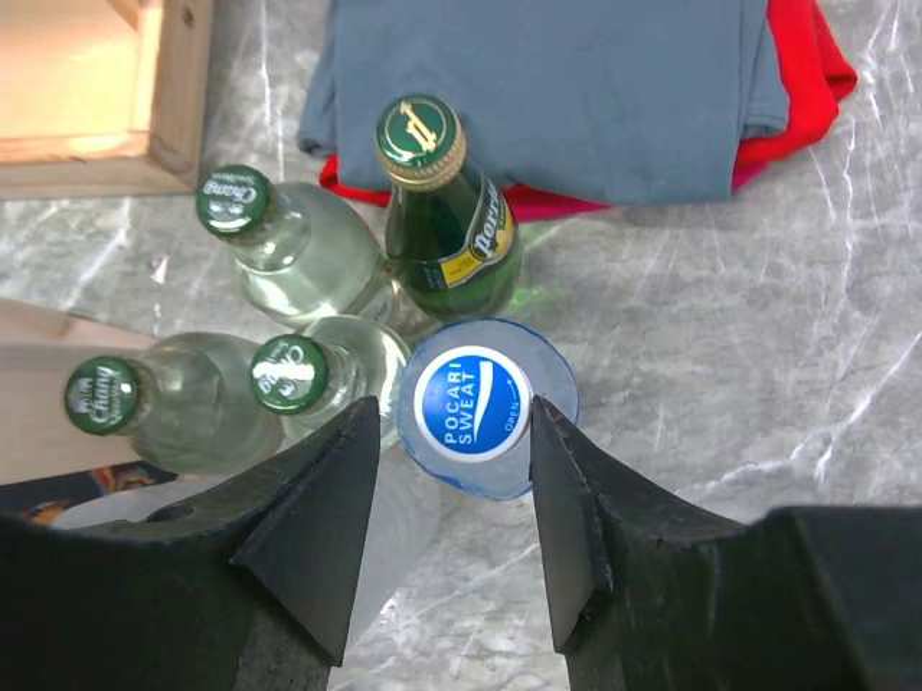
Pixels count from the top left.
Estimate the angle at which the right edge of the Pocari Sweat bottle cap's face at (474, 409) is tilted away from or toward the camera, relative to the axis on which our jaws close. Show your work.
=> Normal (right, down, forward): x=-0.10, y=-0.08, z=-0.99
Line between the fingertips: x=1.00, y=0.00, z=-0.03
Result: Toward by 4°.
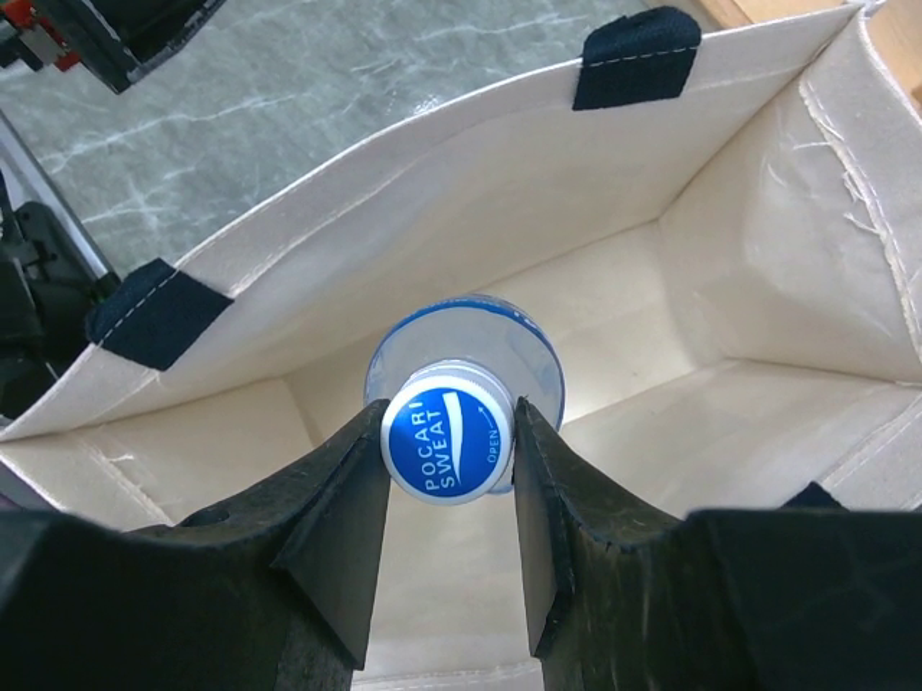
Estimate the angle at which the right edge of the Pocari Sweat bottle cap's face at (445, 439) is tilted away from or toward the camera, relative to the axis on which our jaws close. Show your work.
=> Normal (right, down, forward): x=-0.04, y=0.11, z=-0.99
Line between the fingertips: x=1.00, y=0.00, z=-0.03
Result: Toward by 1°.
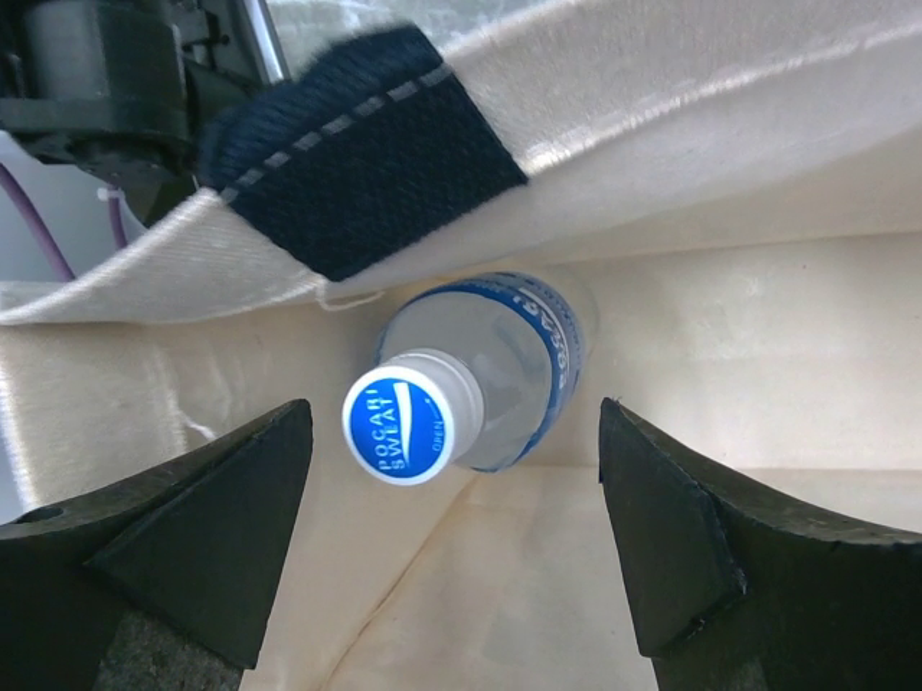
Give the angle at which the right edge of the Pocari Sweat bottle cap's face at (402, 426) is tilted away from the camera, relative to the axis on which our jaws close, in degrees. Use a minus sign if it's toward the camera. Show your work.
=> Normal (right, down, forward): x=-0.28, y=0.15, z=-0.95
Line between the fingertips: x=1.00, y=0.00, z=-0.03
Result: -15
